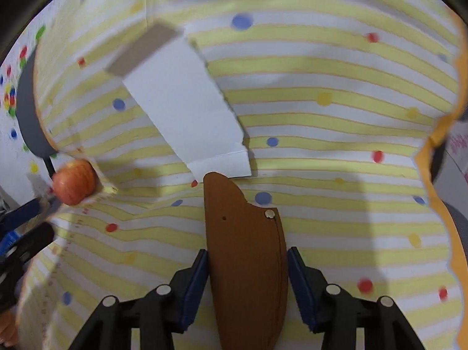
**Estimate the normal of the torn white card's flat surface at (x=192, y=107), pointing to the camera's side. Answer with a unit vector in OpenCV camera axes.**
[-0.10, 0.61, -0.79]

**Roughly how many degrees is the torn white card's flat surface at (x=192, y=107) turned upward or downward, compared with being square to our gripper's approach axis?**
down by 33°

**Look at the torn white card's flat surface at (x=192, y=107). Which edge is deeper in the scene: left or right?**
left

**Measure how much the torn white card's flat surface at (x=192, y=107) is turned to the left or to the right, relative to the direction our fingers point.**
left by 4°

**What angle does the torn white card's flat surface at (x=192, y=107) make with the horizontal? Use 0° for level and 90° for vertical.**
88°

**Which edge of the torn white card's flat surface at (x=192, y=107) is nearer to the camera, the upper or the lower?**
upper

